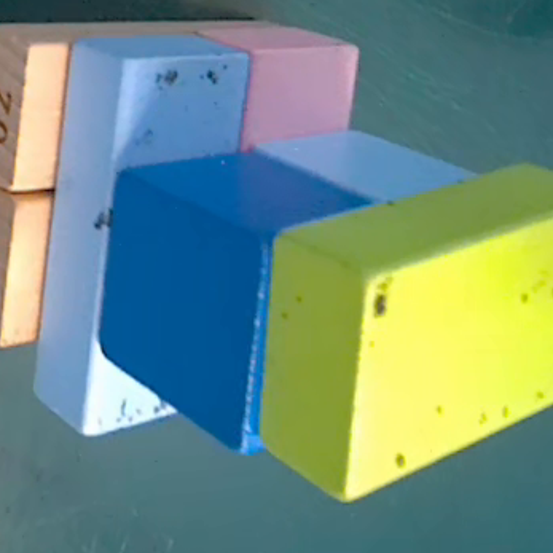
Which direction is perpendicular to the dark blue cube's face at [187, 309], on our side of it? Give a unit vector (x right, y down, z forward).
x=-0.66, y=0.14, z=-0.73
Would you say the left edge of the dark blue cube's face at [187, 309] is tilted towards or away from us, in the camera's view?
away
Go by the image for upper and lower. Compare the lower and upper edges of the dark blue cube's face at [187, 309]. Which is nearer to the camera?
upper
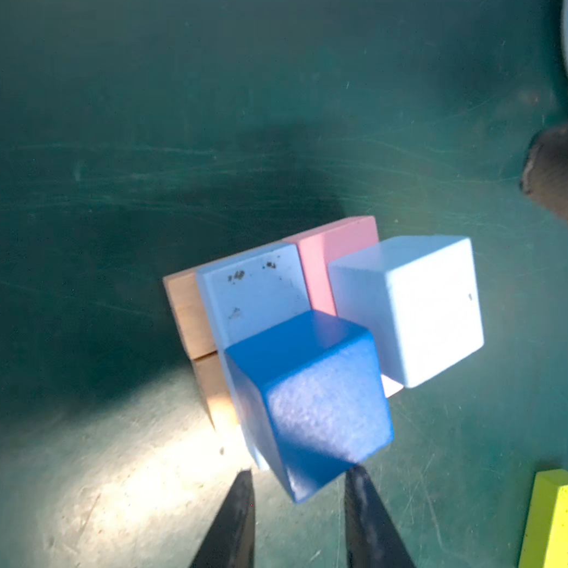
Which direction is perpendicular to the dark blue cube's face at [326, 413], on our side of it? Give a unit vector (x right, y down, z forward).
x=0.38, y=0.06, z=-0.92
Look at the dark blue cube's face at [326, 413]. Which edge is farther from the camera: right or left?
right
